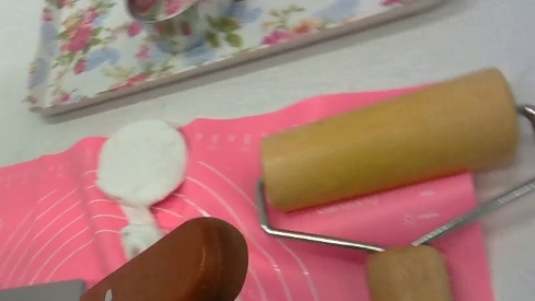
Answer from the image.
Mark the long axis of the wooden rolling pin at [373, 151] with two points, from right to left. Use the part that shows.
[517, 108] and [264, 184]
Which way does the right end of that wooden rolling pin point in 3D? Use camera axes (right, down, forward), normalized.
(0.94, -0.30, -0.17)
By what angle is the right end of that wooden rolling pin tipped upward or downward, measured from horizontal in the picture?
upward by 17°
